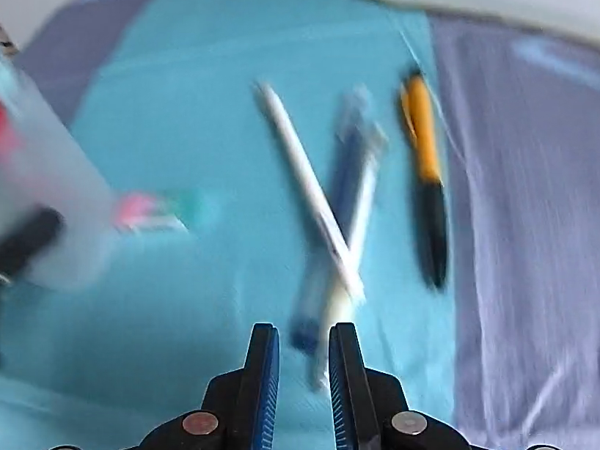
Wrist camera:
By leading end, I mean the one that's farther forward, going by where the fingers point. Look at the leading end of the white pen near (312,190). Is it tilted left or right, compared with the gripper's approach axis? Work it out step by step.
Ends: upper (263,82); lower (360,300)
Axis, lower to upper (right, down, forward): [-0.30, -0.76, 0.57]
Fingers: [0.01, -0.27, 0.96]
Result: left
